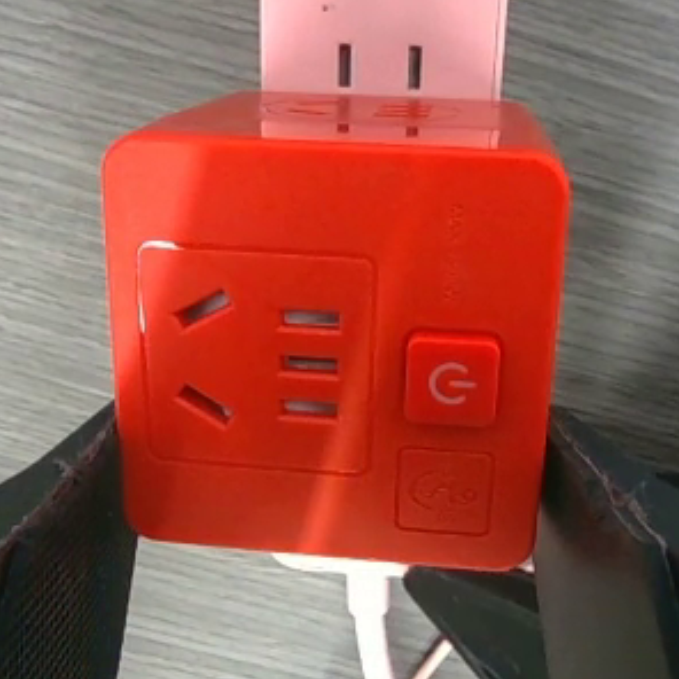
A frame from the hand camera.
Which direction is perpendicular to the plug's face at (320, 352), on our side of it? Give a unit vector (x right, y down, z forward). [-0.10, 0.32, -0.94]
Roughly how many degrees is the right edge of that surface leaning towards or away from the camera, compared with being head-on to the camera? Towards by 8 degrees
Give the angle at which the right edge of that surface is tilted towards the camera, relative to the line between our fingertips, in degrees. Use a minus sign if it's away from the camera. 5
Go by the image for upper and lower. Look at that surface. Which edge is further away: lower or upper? Lower
